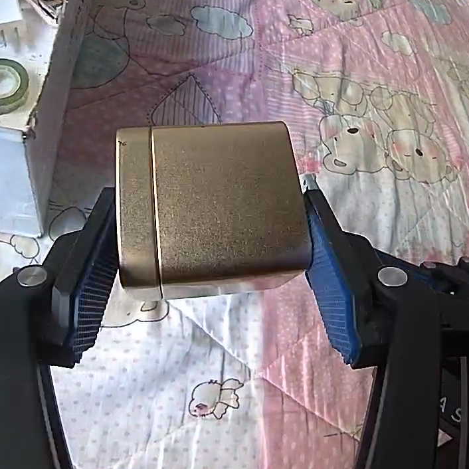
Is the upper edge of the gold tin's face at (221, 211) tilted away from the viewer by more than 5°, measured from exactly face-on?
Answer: Yes.
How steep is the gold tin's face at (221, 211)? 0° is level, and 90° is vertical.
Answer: 11°.
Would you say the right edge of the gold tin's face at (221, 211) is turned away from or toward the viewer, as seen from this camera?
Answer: Away from the viewer.
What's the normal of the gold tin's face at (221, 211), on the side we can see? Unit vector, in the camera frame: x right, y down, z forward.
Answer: x=0.23, y=-0.20, z=-0.95
